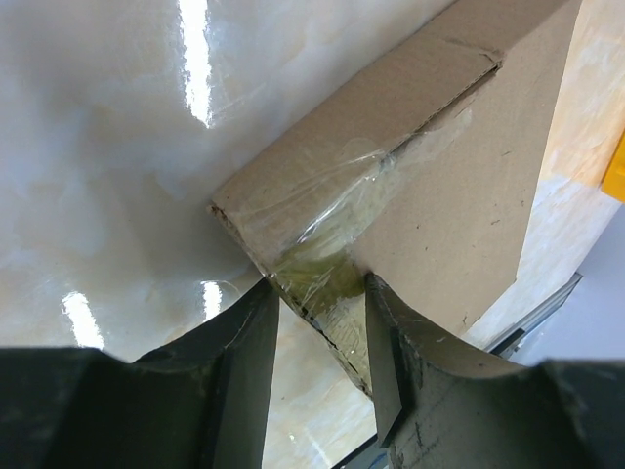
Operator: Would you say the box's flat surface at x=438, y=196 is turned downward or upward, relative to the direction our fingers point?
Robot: Upward
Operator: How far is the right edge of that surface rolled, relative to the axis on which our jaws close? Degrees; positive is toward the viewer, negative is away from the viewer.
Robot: -38
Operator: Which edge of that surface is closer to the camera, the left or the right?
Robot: The left edge
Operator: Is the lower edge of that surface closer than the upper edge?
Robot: No
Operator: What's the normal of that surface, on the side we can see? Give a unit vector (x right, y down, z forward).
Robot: (0.60, 0.51, -0.62)
